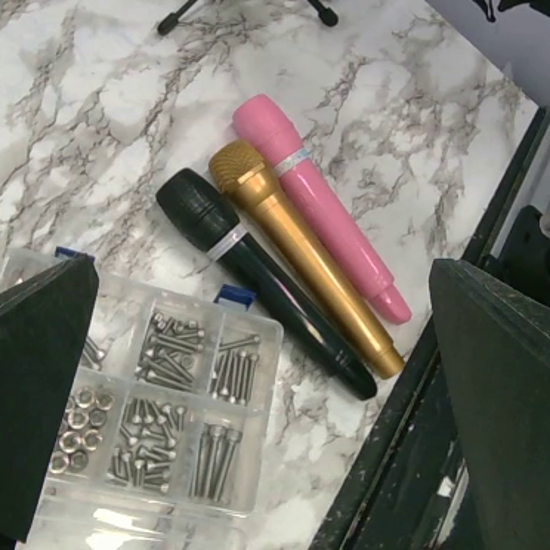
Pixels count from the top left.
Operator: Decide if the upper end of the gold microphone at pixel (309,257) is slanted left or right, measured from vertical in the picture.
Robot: Left
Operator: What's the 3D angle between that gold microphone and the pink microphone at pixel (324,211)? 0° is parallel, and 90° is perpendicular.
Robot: 3 deg
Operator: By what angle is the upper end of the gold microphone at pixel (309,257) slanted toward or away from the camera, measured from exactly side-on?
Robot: 8 deg toward the camera
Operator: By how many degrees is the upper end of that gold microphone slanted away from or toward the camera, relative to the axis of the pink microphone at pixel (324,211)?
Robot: 2 deg toward the camera
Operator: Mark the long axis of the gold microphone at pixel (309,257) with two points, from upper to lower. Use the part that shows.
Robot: (224,147) and (397,373)
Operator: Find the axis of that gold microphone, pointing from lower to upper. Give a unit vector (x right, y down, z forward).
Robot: (-0.61, -0.78, -0.12)
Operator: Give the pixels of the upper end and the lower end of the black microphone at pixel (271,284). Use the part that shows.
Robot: (171,177) and (374,395)
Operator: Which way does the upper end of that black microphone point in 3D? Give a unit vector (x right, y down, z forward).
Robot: (-0.67, -0.72, -0.18)
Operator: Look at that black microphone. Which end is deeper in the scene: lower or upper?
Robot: The lower end
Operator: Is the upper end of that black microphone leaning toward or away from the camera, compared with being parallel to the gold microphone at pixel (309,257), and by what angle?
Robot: 3 deg toward the camera
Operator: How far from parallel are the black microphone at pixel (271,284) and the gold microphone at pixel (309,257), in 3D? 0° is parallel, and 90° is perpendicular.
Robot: 6 deg
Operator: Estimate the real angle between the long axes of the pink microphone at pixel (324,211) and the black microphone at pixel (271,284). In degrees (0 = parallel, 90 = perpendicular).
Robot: 9 deg
